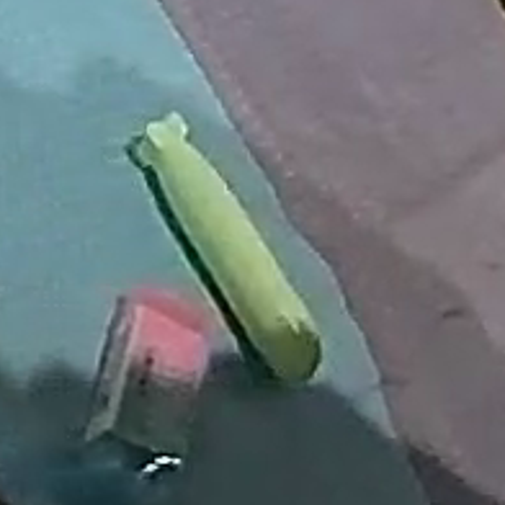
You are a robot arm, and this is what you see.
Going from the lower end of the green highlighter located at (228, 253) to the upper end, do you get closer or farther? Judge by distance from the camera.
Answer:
farther
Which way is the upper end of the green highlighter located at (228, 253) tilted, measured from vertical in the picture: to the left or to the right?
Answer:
to the left
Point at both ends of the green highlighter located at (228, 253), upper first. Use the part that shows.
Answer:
(145, 122) and (305, 386)
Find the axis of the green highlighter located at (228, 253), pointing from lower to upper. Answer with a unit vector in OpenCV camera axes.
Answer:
(-0.57, -0.81, 0.13)
